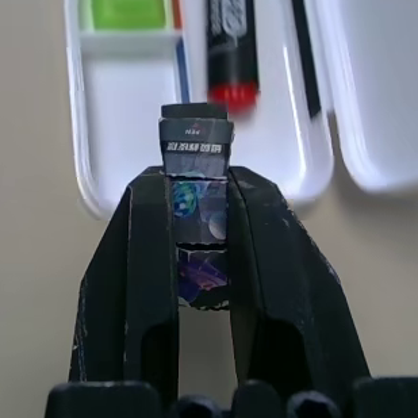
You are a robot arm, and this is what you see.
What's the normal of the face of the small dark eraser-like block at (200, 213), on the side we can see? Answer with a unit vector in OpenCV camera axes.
(0.14, -0.07, -0.99)
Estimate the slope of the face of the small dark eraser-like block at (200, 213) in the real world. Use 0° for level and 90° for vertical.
10 degrees
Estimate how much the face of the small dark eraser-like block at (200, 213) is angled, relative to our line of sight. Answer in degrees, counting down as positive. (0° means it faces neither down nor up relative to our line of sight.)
-4
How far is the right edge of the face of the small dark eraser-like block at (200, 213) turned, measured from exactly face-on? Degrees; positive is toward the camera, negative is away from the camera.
-7
